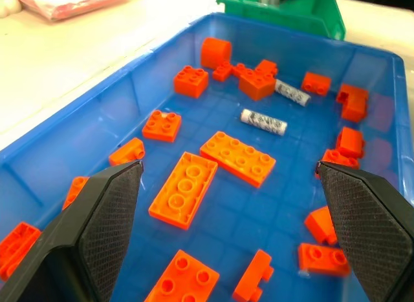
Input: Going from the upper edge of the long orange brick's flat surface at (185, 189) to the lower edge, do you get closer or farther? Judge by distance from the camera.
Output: Closer
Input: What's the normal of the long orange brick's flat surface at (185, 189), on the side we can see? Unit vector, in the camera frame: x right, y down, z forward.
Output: [0.05, -0.67, -0.74]
